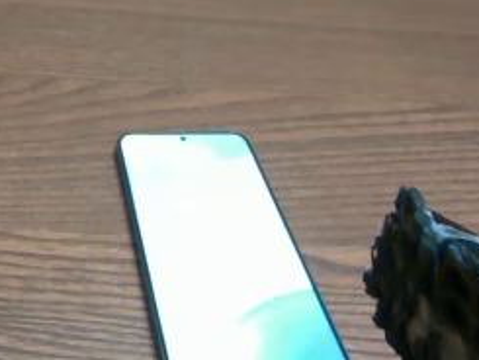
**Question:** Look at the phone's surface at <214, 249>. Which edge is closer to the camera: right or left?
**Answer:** The left edge.

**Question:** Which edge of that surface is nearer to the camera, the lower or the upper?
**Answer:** The lower edge.

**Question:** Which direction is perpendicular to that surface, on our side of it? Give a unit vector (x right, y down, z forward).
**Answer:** x=0.22, y=-0.70, z=-0.68

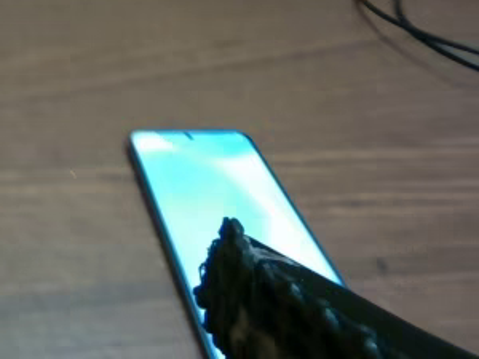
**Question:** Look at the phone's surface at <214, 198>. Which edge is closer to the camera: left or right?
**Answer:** The left edge.

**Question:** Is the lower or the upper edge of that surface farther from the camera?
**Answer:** The upper edge.

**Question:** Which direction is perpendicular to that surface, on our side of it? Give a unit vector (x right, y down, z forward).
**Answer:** x=0.32, y=-0.66, z=-0.68

